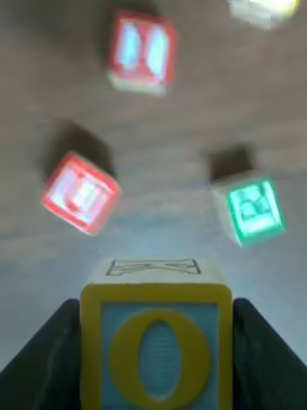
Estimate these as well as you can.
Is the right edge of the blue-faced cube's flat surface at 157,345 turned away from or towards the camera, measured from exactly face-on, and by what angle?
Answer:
away by 1 degree
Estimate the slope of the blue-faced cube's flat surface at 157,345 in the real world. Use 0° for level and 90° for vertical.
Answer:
9 degrees
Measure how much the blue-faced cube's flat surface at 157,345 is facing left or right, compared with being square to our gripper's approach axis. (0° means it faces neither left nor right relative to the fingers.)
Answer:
left by 1 degree
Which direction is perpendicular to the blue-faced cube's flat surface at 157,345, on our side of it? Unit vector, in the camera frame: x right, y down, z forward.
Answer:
x=0.00, y=0.03, z=-1.00
